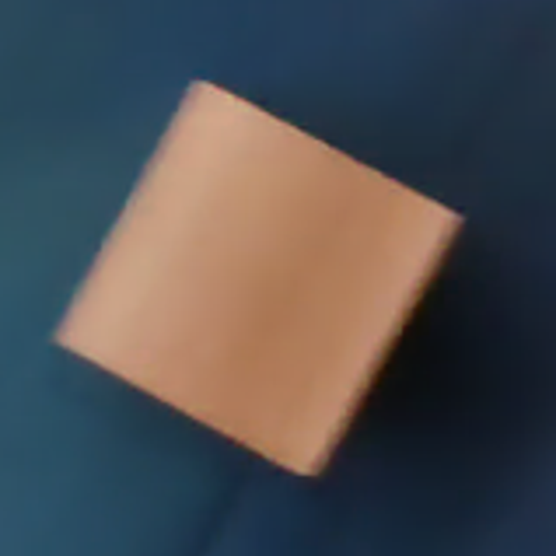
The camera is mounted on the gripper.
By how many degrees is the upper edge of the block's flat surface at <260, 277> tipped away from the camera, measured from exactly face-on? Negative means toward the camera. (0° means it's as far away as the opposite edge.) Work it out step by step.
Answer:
Normal (right, down, forward): (-0.01, 0.09, -1.00)
Result: -5
